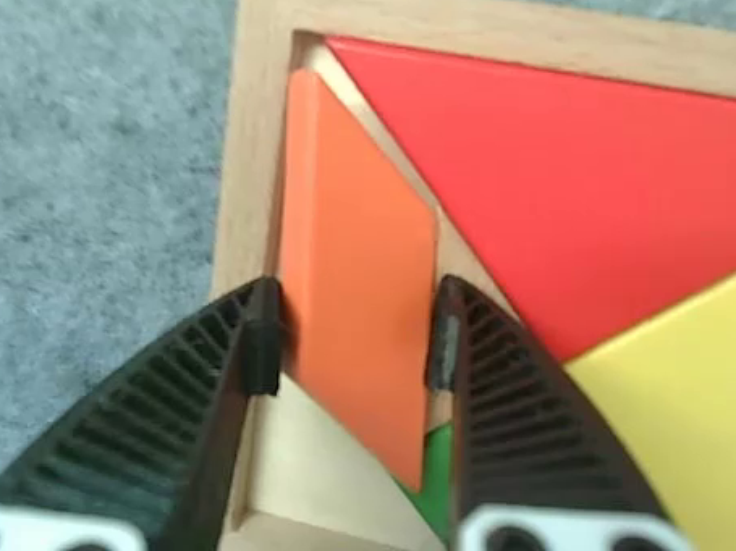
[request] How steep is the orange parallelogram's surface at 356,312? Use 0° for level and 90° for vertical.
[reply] 41 degrees
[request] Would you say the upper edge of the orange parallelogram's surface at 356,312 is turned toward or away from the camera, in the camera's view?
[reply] toward the camera
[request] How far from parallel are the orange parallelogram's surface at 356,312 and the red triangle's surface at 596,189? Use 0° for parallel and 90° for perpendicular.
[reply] 42 degrees
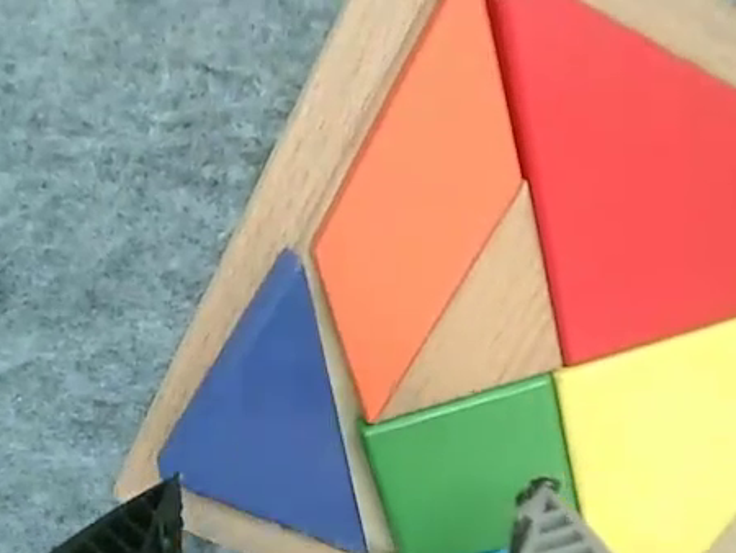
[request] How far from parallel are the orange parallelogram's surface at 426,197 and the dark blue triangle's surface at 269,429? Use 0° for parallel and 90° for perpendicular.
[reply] 5 degrees
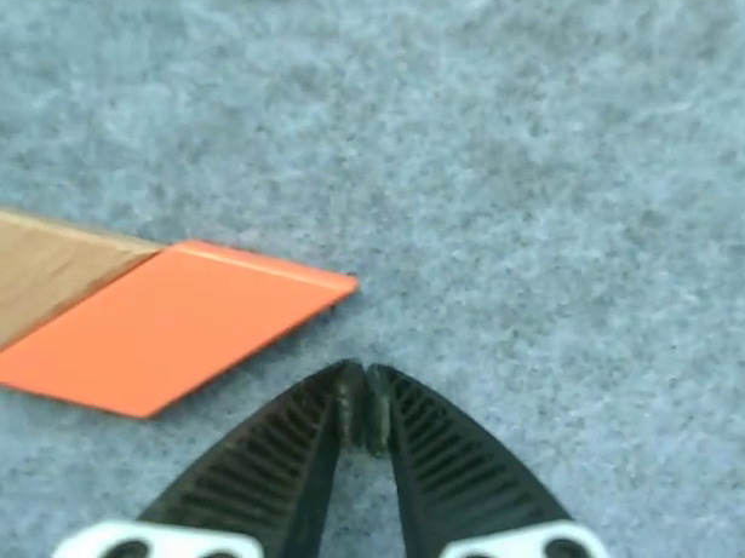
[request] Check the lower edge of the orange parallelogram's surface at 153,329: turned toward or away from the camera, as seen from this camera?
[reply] away from the camera
